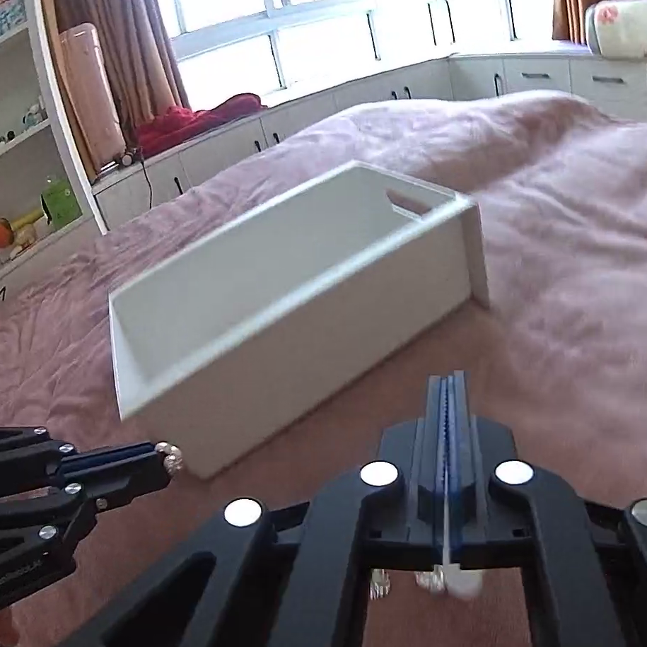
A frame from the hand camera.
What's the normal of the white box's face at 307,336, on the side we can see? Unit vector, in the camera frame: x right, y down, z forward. (0.50, 0.52, -0.70)
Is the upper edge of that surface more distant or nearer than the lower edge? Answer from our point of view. nearer
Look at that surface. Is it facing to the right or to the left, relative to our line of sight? right
